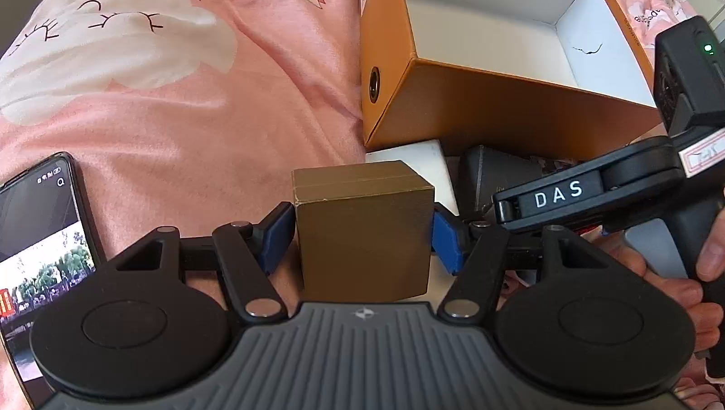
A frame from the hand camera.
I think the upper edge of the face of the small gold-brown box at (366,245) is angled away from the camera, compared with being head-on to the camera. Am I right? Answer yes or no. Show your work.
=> Normal (right, down, forward): x=0.18, y=0.37, z=-0.91
Result: no
